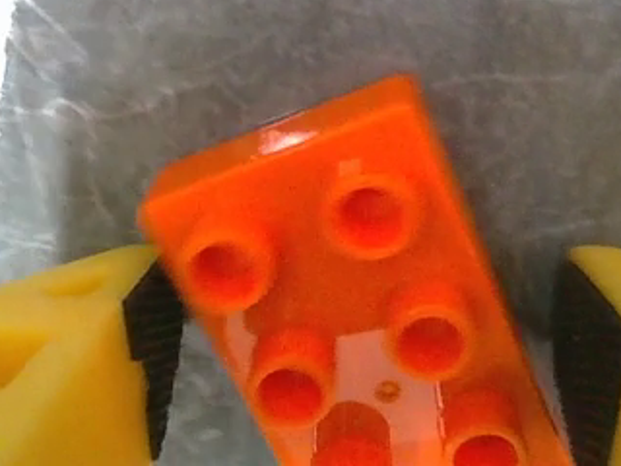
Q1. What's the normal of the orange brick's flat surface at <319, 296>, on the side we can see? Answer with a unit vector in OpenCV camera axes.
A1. (-0.06, 0.54, -0.84)

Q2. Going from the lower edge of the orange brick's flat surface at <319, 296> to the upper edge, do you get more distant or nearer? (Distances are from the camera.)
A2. nearer

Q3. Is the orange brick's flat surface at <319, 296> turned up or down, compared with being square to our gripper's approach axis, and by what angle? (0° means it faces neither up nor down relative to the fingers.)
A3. 10 deg up

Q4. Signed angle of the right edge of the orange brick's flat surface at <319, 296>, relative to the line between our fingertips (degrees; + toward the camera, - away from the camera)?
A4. -1

